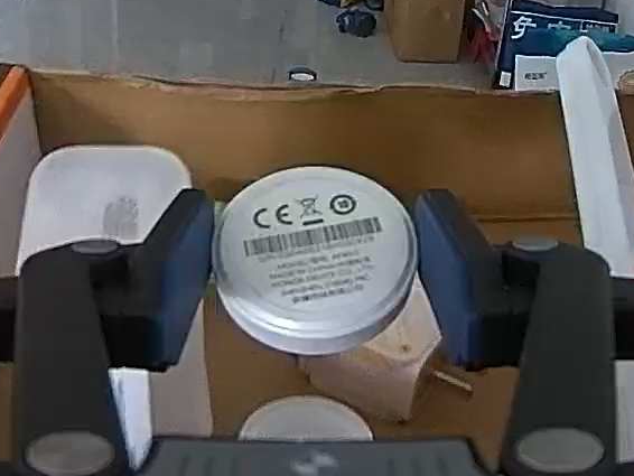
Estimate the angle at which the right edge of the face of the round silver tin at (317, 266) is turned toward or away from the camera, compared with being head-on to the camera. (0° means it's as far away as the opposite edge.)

toward the camera by 1 degree

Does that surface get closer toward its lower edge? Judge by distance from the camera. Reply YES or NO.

YES

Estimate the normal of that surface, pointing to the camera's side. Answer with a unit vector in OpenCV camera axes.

(-0.02, -0.58, -0.81)

